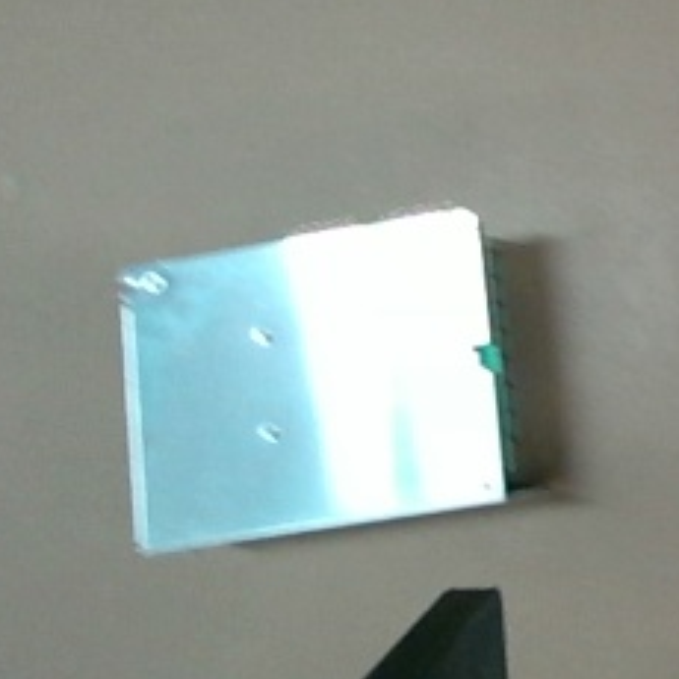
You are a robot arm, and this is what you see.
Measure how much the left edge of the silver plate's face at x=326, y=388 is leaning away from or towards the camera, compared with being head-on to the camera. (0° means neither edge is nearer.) Away by 31°.
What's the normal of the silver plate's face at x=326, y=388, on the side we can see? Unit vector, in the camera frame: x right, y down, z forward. x=-0.51, y=-0.03, z=-0.86
